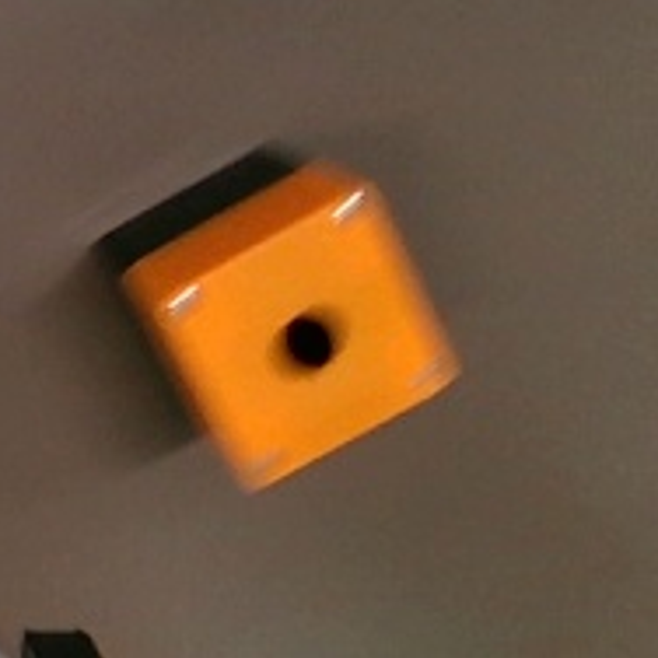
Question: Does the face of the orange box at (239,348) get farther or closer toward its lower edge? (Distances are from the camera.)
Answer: Farther

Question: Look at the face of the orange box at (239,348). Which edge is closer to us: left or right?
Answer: The left edge

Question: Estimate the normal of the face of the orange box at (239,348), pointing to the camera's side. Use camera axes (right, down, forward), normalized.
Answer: (0.45, 0.36, -0.82)

